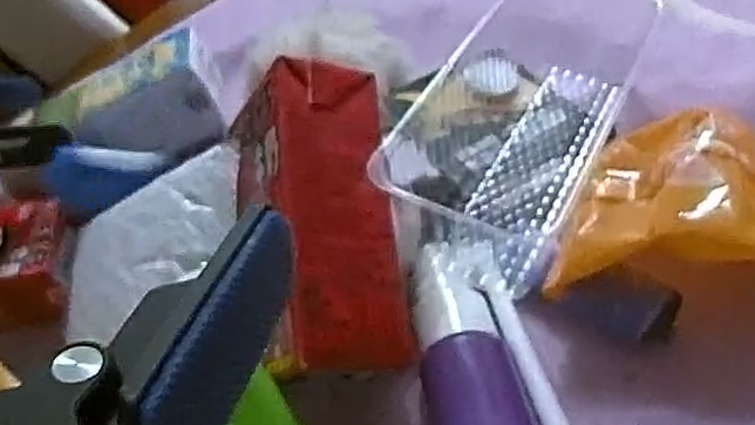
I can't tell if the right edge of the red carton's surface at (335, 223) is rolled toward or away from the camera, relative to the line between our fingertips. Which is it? away from the camera
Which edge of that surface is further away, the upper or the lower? the upper edge
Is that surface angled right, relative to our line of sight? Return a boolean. true
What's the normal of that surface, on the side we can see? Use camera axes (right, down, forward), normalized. [0.42, -0.35, -0.84]
